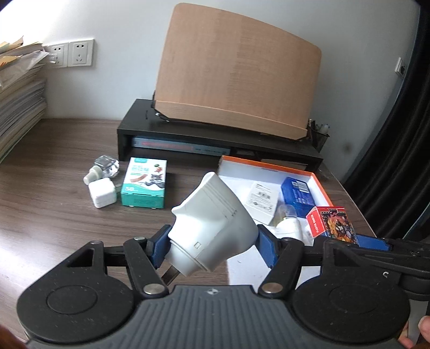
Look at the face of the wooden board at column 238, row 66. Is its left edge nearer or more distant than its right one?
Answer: Nearer.
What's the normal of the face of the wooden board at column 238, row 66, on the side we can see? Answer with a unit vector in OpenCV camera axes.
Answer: [0.19, 0.39, -0.90]
